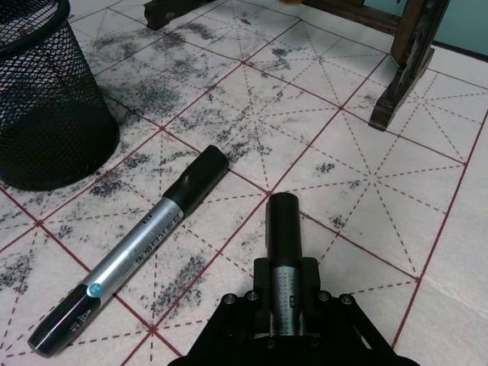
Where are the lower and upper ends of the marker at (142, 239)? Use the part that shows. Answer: (35, 352) and (222, 153)
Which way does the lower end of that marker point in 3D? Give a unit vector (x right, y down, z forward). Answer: [-0.58, 0.69, -0.44]
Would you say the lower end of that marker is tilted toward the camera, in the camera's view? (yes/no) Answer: Yes
